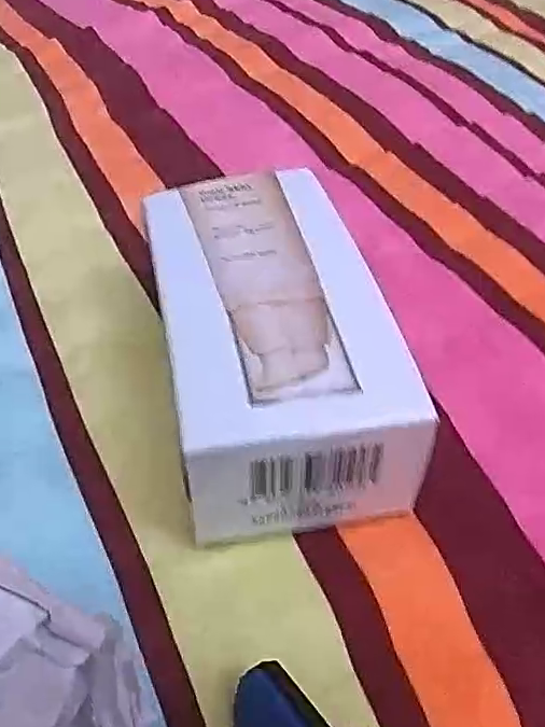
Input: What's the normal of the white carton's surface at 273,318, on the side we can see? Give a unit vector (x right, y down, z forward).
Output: x=-0.02, y=-0.69, z=-0.73
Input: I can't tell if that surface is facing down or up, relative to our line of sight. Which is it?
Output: up
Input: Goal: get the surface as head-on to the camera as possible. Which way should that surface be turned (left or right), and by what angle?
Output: turn it right by 2 degrees
